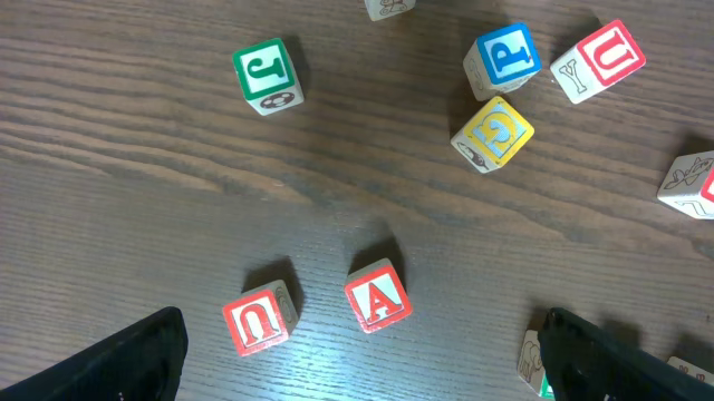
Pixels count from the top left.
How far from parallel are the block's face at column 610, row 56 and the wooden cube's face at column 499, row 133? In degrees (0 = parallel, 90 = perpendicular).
1°
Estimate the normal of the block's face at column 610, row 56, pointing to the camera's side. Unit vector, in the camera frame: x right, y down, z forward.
(-0.03, -0.04, -1.00)
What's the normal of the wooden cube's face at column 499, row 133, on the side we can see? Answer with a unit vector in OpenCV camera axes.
(-0.04, -0.02, -1.00)
